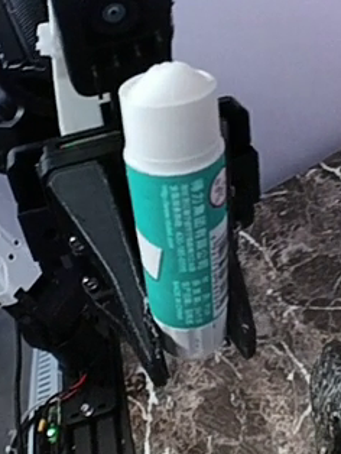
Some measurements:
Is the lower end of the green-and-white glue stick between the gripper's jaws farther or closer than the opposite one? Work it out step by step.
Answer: Ends: lower column 196, row 358; upper column 161, row 63
Axis, upper to lower (right, down, forward): (0.11, 0.81, 0.57)
Result: Farther.
